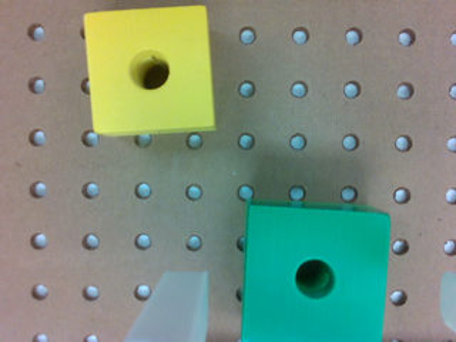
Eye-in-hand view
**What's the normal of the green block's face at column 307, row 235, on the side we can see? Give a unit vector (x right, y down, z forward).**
(-0.01, 0.07, -1.00)

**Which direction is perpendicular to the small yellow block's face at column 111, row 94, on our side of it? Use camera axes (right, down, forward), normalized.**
(0.01, 0.06, -1.00)

